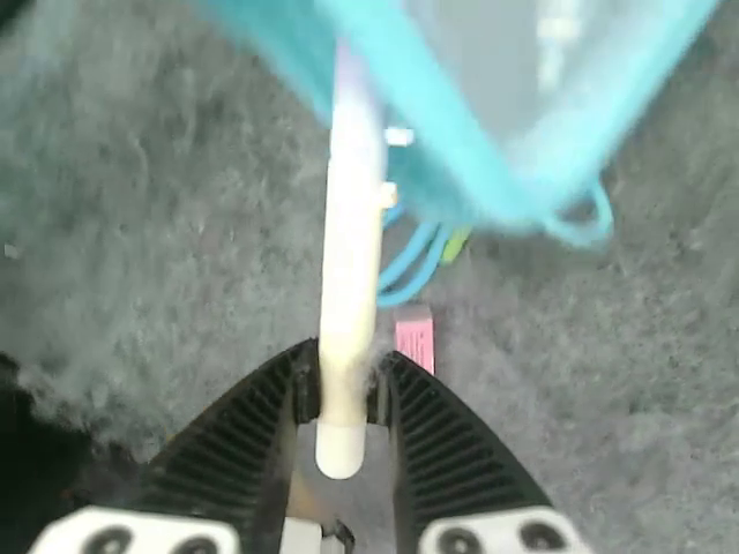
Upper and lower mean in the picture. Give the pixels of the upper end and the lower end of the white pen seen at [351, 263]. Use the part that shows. [363, 43] and [338, 478]
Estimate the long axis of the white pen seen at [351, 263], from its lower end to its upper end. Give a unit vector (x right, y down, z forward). x=0.06, y=-0.96, z=-0.27
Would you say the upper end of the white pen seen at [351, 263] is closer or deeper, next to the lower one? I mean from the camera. closer
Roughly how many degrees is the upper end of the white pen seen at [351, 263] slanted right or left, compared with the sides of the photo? 3° right
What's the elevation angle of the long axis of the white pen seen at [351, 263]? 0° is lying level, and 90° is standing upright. 7°
